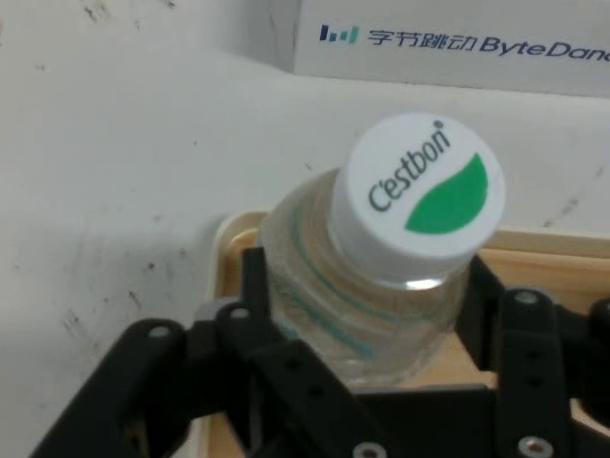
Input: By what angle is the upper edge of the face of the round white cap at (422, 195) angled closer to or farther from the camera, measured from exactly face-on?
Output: Farther by 22°.
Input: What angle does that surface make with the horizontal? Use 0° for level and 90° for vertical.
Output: 2°.
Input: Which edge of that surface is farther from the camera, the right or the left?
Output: Right.
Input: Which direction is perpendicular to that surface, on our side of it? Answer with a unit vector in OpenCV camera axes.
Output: (0.08, -0.33, -0.94)
